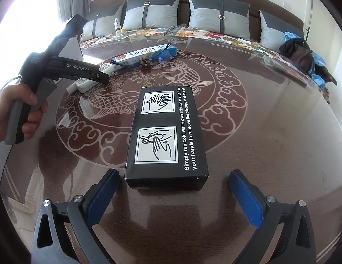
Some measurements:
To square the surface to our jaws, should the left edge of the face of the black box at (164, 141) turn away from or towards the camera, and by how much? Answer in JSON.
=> {"turn": "towards", "degrees": 2}
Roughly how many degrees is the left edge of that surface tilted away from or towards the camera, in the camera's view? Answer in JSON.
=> {"direction": "away", "degrees": 5}
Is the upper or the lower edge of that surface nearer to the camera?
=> The lower edge.
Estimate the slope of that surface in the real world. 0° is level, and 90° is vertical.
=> 1°.
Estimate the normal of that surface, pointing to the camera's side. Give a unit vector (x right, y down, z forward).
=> x=-0.04, y=-0.58, z=-0.81
